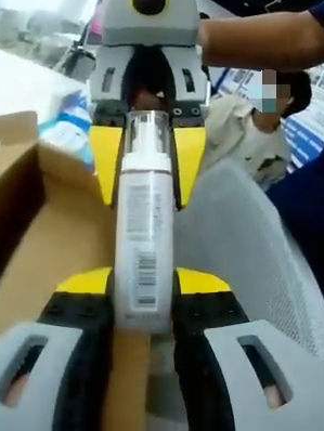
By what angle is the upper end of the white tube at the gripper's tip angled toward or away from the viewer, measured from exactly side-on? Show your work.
Ends: upper (146, 111); lower (141, 332)
Axis, lower to upper (right, down, forward): x=-0.01, y=-0.96, z=0.28
Result: away from the viewer by 18°
